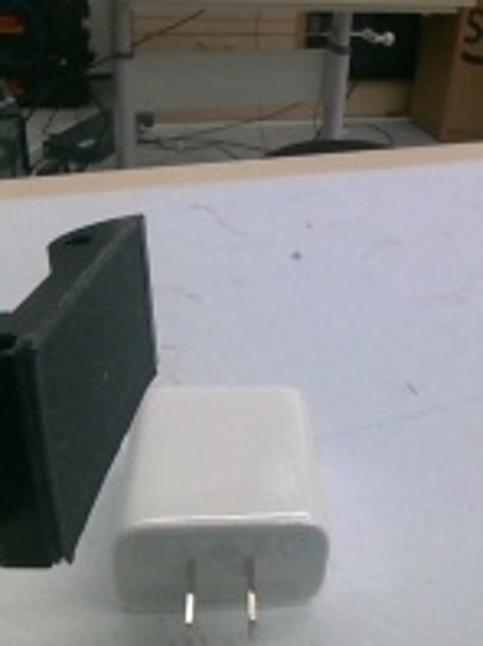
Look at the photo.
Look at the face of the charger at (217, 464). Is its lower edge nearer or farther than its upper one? nearer
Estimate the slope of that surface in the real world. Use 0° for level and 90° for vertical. 2 deg
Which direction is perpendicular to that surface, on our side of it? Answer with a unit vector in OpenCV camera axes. [0.01, -0.86, -0.51]
